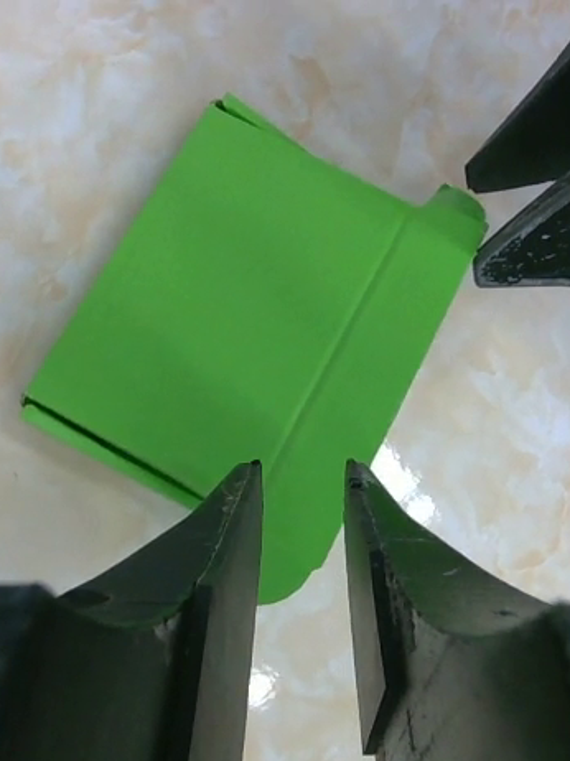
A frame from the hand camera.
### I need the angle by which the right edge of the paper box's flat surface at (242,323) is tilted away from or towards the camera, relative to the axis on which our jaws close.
Away from the camera by 3 degrees.

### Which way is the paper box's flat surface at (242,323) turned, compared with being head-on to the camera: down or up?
Up.

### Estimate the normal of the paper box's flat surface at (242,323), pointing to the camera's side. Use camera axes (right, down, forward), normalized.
(0.02, -0.25, -0.97)

